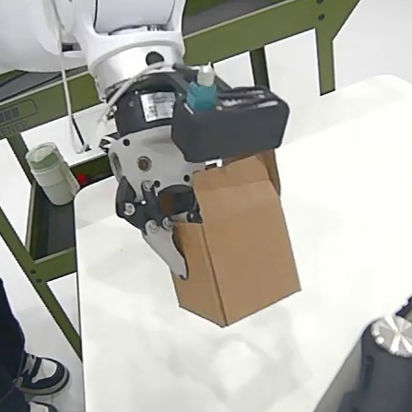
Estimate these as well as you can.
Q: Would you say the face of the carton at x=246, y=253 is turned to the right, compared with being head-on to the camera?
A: yes
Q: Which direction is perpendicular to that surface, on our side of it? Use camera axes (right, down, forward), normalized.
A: x=0.48, y=0.01, z=-0.88
